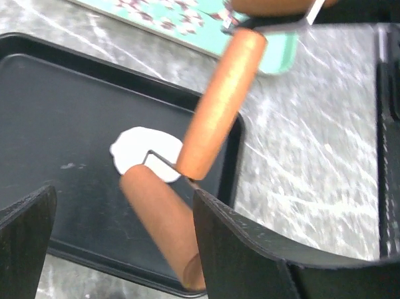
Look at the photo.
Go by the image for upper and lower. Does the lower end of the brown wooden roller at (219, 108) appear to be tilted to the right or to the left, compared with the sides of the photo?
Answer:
left
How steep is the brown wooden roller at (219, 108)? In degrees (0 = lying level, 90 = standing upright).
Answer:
34 deg
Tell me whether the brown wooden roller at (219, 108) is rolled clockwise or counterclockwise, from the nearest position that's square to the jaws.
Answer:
CW
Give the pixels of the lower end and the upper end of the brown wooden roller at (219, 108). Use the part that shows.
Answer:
(186, 176) and (255, 31)
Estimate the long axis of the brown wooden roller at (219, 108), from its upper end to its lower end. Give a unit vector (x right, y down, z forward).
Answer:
x=-0.42, y=0.91, z=0.07
